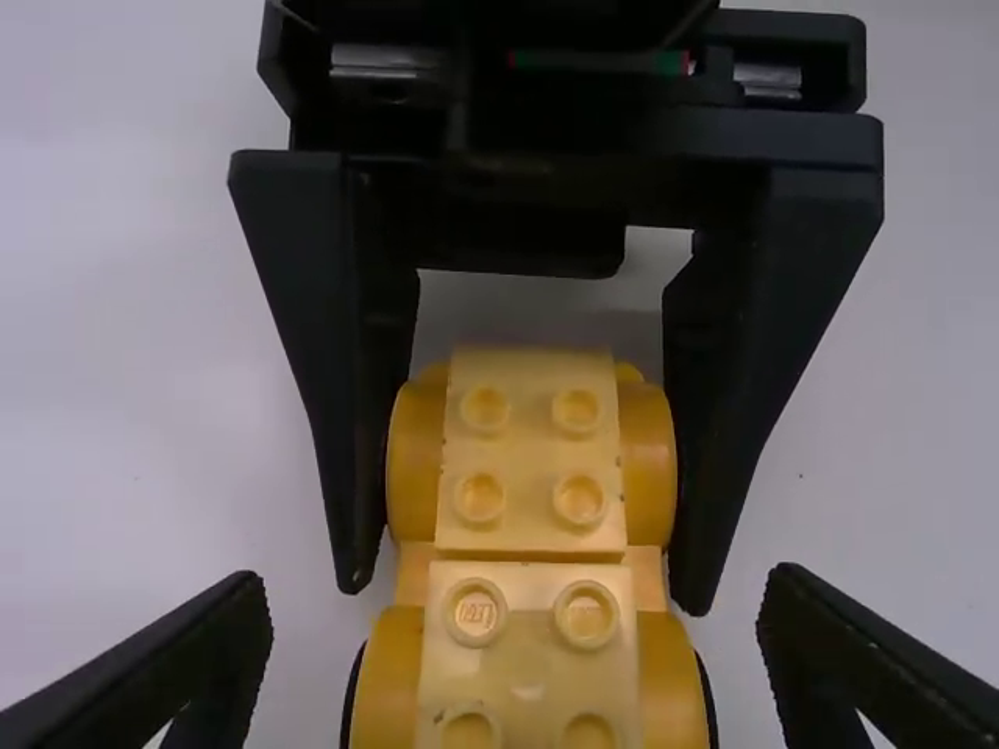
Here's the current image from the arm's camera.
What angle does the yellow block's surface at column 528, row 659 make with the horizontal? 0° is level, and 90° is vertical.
1°
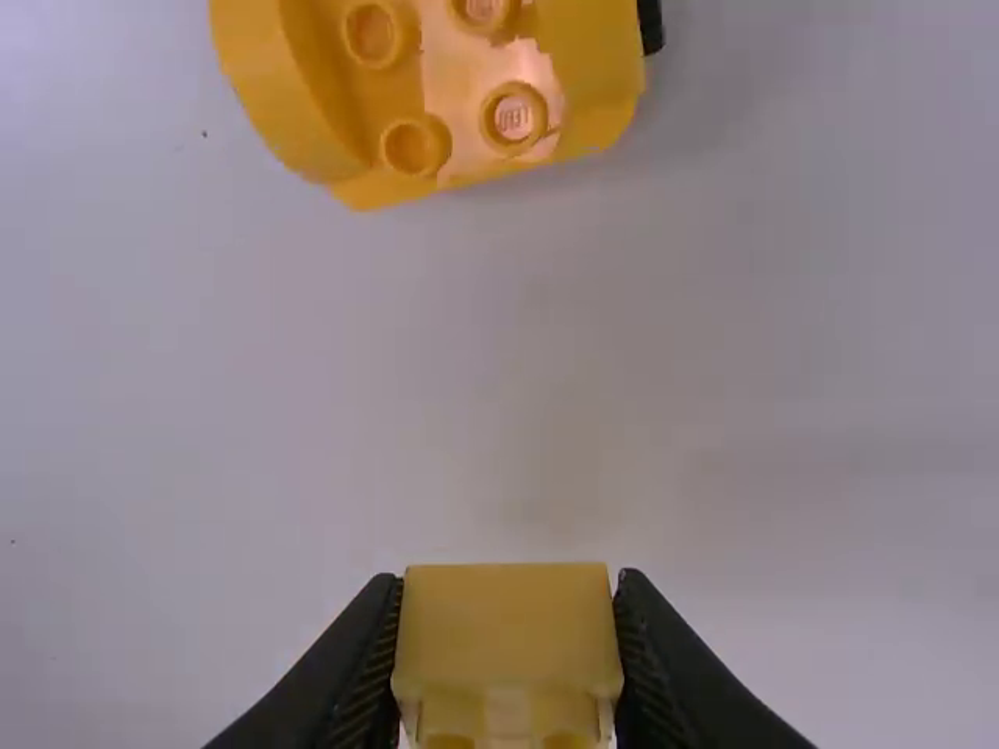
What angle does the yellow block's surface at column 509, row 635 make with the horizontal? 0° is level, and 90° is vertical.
75°
